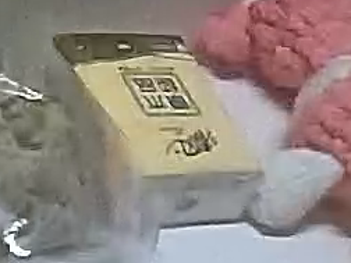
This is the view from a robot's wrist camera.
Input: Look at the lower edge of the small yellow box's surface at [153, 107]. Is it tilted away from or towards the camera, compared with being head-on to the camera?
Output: towards the camera
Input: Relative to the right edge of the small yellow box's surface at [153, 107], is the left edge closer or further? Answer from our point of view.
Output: closer
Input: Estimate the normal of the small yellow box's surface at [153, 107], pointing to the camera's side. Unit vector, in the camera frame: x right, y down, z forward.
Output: (0.37, -0.72, -0.59)
